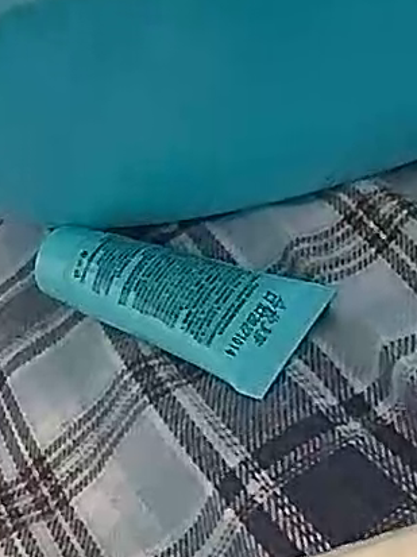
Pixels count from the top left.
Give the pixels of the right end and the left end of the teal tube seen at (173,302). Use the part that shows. (307,356) and (40,248)
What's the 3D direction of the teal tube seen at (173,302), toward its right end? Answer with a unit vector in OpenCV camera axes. x=0.80, y=0.32, z=-0.51
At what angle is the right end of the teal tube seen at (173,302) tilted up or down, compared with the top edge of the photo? 22 degrees down
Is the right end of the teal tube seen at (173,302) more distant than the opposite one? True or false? False
